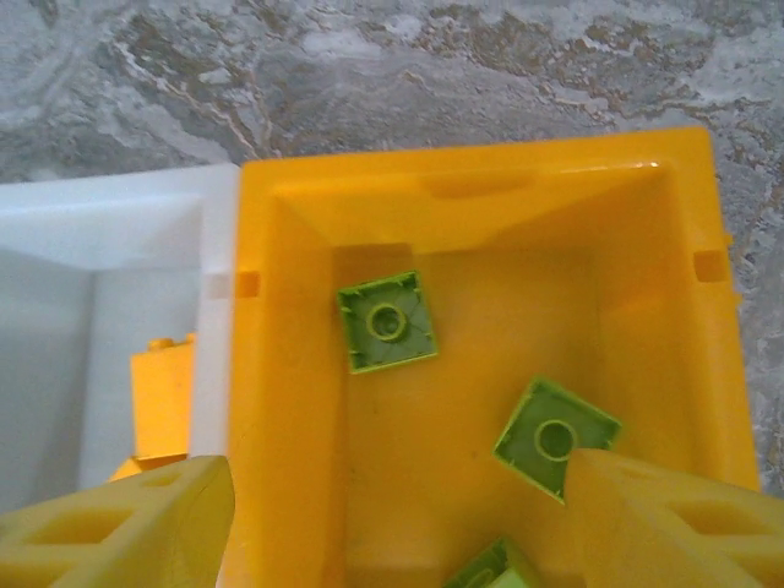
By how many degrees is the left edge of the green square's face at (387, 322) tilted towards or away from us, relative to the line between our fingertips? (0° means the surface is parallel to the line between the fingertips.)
7 degrees away from us
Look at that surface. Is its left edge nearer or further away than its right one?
Further away
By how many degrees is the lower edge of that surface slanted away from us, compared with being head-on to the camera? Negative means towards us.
-1
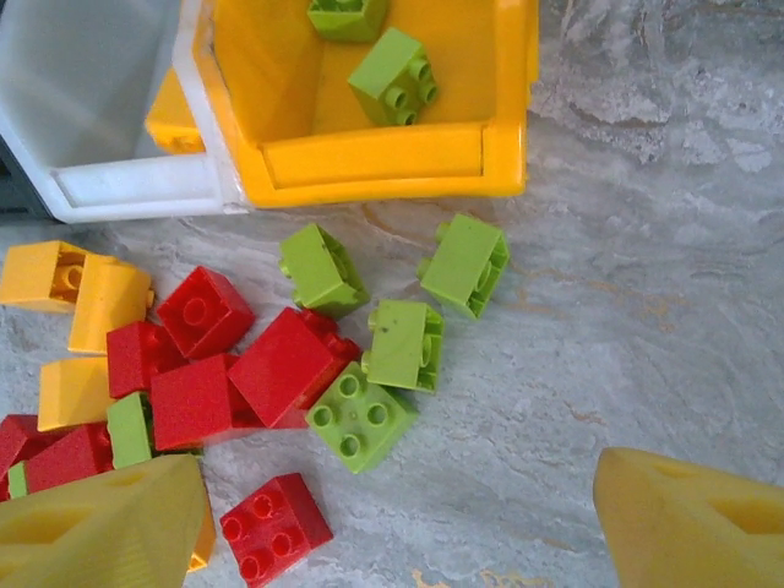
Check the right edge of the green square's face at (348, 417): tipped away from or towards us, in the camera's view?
Towards us
